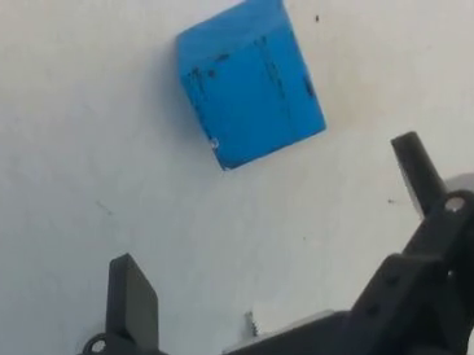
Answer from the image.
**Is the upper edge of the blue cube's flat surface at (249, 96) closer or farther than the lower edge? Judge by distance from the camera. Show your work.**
Normal (right, down, forward): [0.04, 0.45, -0.89]
Result: Closer.

